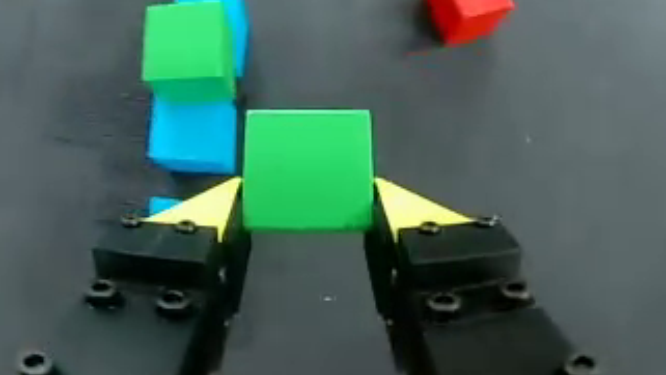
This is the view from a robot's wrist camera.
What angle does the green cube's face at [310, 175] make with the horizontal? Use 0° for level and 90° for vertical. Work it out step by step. Normal (right, down, forward): x=0.03, y=-0.10, z=-0.99
Up: x=0.06, y=-0.10, z=-0.99
Result: 1 degree
